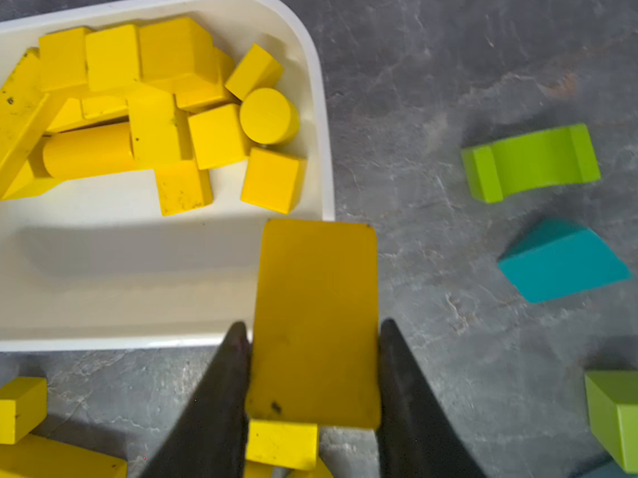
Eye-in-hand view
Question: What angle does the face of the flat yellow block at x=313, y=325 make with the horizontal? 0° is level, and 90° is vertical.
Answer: 23 degrees.

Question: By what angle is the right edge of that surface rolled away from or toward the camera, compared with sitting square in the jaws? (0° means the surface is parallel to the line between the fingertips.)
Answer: 1 degree toward.

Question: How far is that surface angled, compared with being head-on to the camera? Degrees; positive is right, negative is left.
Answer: 0

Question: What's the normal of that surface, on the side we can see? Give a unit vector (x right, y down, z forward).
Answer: [0.01, -0.19, -0.98]

